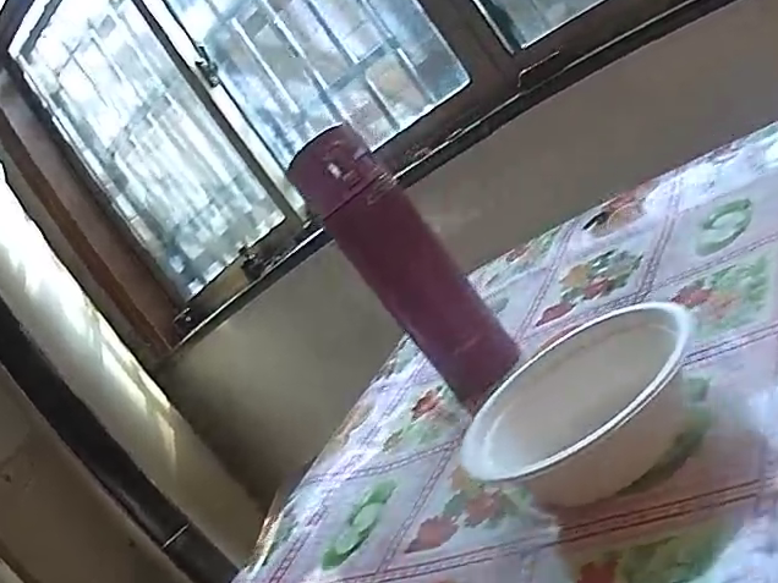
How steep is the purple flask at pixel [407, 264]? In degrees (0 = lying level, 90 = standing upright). 89 deg.
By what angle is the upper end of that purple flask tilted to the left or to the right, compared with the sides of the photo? 37 deg to the left.
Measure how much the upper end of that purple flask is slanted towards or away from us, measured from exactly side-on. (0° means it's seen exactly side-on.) 7 deg towards us.
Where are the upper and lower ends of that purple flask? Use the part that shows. [313, 137] and [503, 391]
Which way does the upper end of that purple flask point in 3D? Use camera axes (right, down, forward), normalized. [-0.61, -0.78, -0.14]
